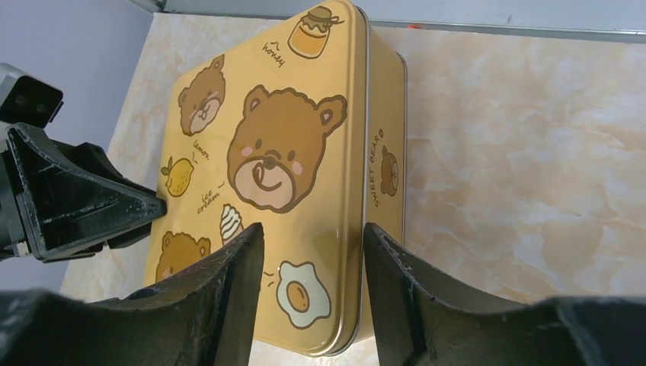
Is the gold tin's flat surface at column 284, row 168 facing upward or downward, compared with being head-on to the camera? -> Up
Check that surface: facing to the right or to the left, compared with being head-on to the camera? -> Left
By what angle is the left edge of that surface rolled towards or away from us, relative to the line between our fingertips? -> Away by 38°
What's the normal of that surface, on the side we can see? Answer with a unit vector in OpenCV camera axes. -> x=-0.61, y=-0.16, z=-0.78
